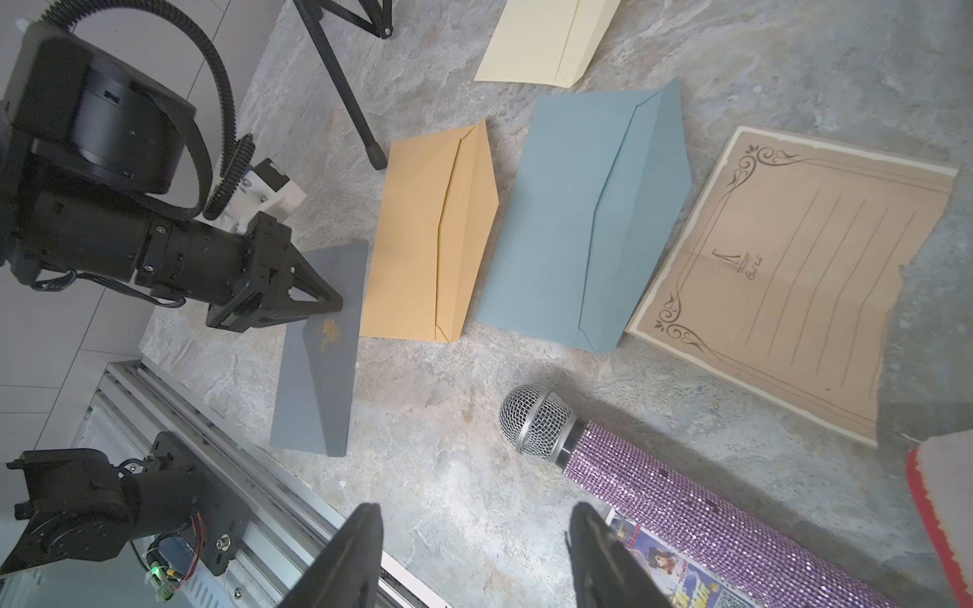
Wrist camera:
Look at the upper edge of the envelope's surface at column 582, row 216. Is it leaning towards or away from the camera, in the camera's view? away from the camera
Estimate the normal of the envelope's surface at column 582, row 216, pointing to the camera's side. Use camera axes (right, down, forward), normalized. (-0.34, -0.25, -0.91)
